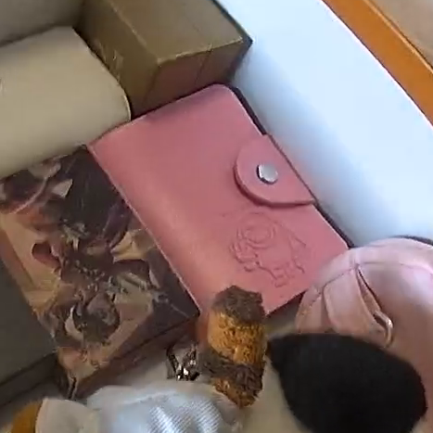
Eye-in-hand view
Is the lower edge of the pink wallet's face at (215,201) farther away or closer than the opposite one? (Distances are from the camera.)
Closer

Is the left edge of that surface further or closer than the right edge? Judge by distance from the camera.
Closer

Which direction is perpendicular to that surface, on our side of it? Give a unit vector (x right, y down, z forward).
x=0.23, y=-0.45, z=-0.86

